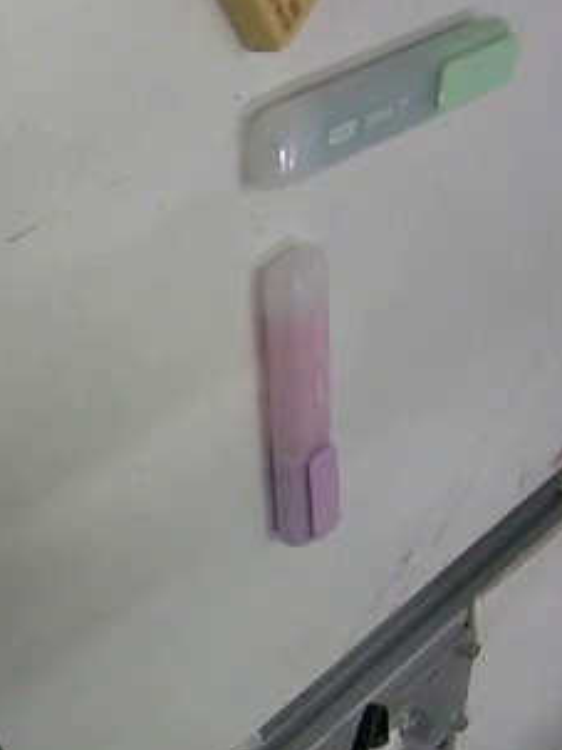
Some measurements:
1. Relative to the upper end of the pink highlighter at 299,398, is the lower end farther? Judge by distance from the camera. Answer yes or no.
Yes.
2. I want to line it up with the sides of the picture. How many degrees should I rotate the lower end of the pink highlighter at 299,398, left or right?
Turn it left by 5 degrees.
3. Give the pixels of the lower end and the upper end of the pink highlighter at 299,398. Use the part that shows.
310,545 and 286,246
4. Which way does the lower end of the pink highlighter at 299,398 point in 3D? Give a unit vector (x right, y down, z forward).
[0.11, 0.87, 0.49]
